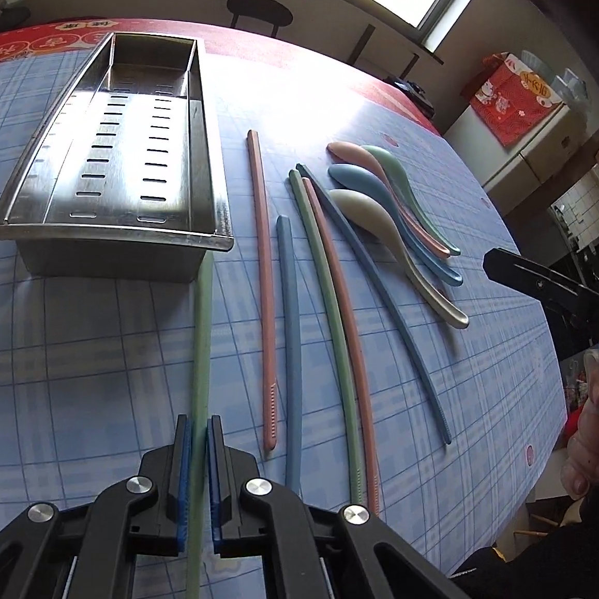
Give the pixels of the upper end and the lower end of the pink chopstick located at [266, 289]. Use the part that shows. [251, 129] and [268, 450]
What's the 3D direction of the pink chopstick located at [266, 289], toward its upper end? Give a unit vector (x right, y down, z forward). (-0.08, -0.89, 0.45)
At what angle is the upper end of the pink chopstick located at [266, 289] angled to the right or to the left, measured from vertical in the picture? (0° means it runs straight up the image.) 3 degrees to the left
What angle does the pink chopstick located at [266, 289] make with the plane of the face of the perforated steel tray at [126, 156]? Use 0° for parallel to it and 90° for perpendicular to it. 1 degree
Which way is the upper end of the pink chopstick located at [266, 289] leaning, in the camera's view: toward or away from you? Away from me
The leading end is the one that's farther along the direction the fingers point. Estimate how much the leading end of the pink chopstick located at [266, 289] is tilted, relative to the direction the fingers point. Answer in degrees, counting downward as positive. -55
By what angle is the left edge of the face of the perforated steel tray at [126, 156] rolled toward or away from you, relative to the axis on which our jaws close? 11 degrees toward me
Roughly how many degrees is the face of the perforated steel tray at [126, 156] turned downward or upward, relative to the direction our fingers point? 35 degrees upward
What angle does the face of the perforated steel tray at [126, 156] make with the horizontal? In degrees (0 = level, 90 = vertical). 1 degree
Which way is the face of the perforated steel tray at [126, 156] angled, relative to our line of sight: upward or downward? Upward
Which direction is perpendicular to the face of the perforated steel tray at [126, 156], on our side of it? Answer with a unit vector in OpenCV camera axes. (0.47, -0.44, -0.76)
